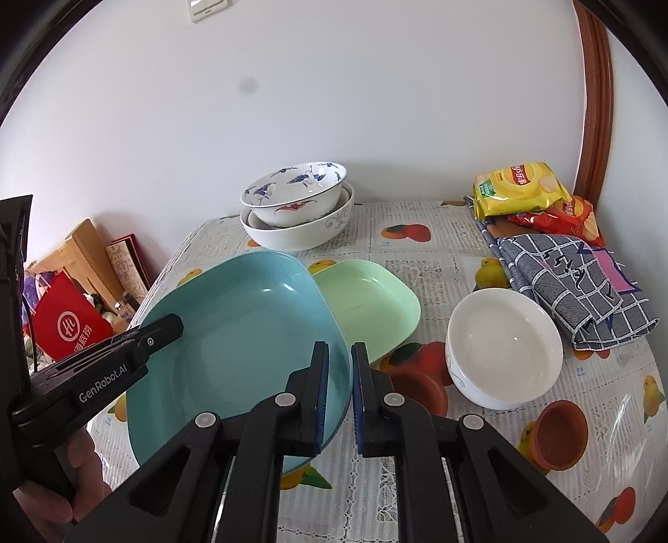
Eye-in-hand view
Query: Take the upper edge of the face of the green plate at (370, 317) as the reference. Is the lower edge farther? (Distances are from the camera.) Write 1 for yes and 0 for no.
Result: 0
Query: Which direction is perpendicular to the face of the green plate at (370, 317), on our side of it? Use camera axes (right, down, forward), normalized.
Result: x=-0.16, y=-0.73, z=-0.66
